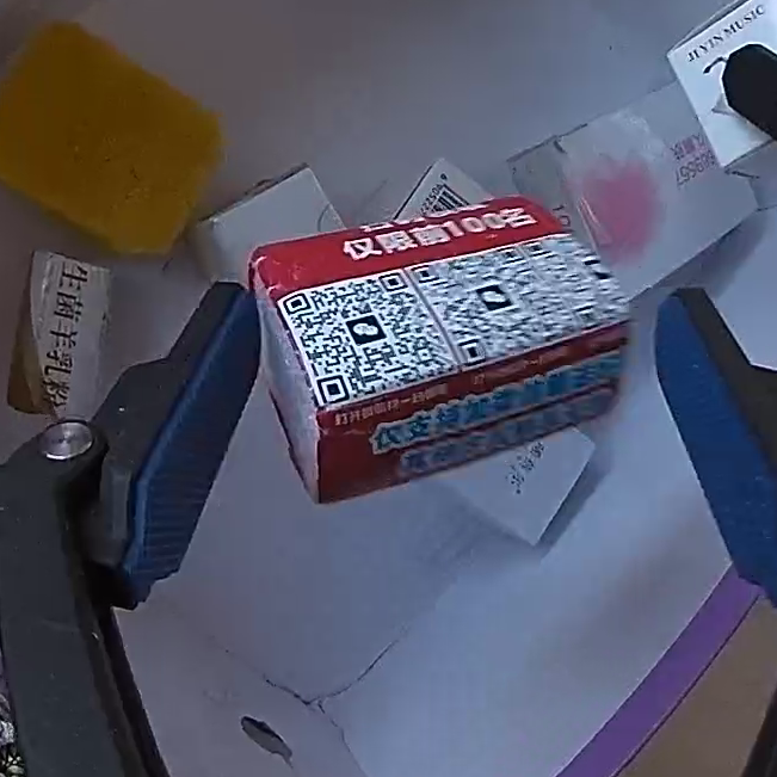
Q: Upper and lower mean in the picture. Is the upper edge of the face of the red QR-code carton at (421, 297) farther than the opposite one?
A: Yes
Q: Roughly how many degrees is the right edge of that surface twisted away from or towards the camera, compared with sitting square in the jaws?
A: 4° away
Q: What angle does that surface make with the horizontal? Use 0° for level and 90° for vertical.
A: 42°
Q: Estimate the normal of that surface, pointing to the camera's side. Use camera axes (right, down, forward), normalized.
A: x=0.02, y=-0.55, z=-0.84
